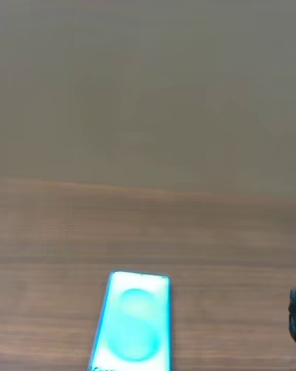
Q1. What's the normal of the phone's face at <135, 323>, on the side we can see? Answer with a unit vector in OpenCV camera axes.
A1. (0.10, -0.91, -0.41)

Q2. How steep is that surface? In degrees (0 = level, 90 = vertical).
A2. 1°

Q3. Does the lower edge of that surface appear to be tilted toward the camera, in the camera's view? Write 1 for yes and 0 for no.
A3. 1

